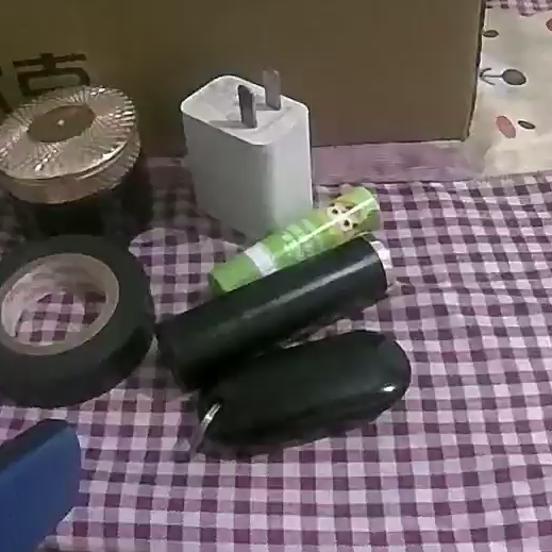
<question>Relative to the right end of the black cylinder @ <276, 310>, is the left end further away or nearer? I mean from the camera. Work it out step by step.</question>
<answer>Ends: left <163, 366>; right <389, 255>
Axis, right to left (right, down, forward): (-0.89, 0.43, -0.17)
Result: Nearer</answer>
